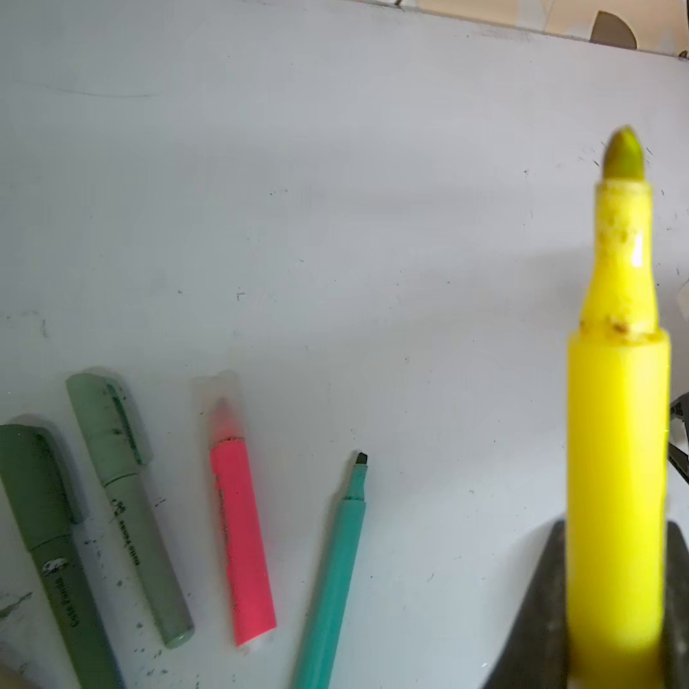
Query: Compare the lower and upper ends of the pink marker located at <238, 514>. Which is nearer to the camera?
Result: the lower end
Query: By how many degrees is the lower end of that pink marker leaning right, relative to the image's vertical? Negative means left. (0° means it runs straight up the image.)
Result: 9
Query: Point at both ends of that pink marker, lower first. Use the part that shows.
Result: <257, 639> and <221, 399>
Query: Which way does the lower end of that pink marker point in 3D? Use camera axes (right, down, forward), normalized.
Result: (0.22, 0.87, -0.43)
